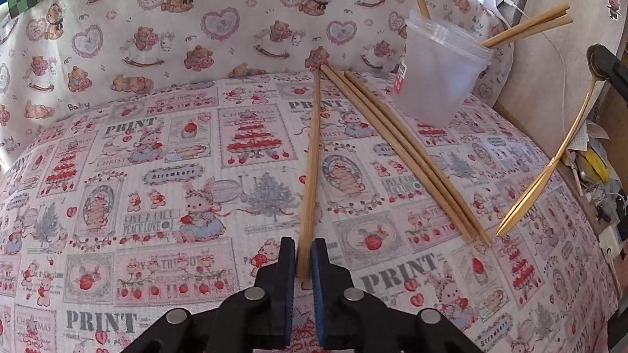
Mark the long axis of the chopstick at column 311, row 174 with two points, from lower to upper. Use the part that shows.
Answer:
column 301, row 279 and column 319, row 69
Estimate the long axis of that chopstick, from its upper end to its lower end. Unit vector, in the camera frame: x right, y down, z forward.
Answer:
x=-0.06, y=0.75, z=-0.66
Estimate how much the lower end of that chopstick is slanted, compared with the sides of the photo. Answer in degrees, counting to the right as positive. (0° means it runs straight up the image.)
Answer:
-5
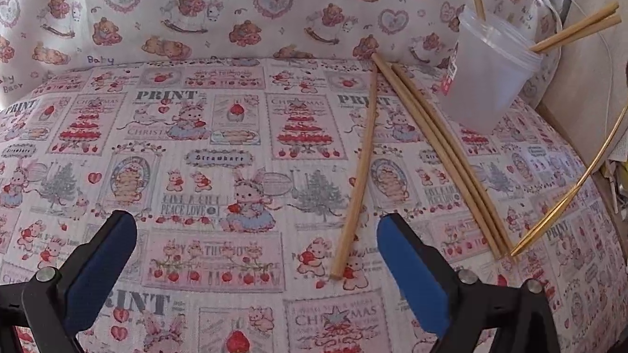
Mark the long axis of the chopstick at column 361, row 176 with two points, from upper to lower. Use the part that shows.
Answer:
column 376, row 69 and column 335, row 279
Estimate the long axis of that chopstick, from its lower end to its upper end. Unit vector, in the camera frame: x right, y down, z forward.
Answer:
x=0.26, y=-0.73, z=0.63
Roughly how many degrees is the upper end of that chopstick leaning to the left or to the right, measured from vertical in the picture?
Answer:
11° to the right
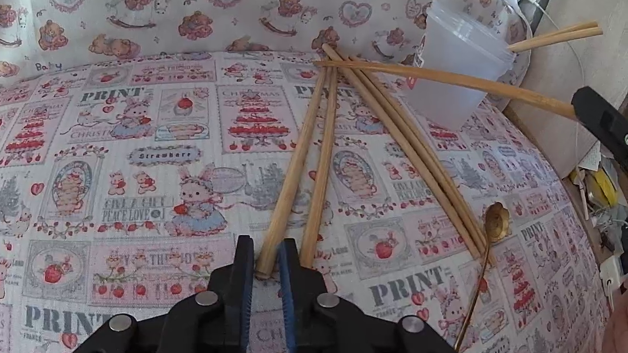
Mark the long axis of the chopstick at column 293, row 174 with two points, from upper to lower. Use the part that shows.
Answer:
column 324, row 69 and column 259, row 279
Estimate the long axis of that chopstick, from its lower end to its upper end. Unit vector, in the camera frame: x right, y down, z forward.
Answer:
x=0.18, y=-0.74, z=0.65
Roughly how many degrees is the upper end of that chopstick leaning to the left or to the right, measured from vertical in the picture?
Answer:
17° to the right
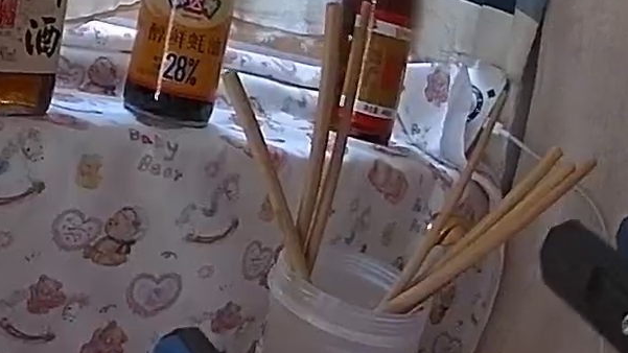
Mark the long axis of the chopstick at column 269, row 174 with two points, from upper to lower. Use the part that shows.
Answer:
column 226, row 71 and column 304, row 280
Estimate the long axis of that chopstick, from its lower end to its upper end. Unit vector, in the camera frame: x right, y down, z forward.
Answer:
x=-0.31, y=-0.84, z=-0.44
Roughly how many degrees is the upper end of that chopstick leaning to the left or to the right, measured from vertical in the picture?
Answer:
20° to the left
